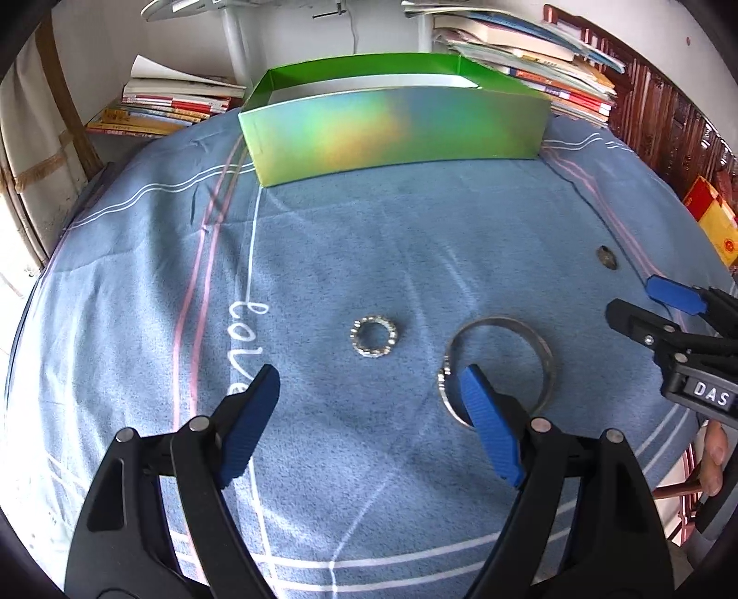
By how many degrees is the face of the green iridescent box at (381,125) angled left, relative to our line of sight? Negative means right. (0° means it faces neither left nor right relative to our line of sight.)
-15
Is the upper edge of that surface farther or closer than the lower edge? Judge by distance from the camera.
closer
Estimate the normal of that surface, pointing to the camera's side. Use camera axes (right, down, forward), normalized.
(0.20, 0.84, -0.51)
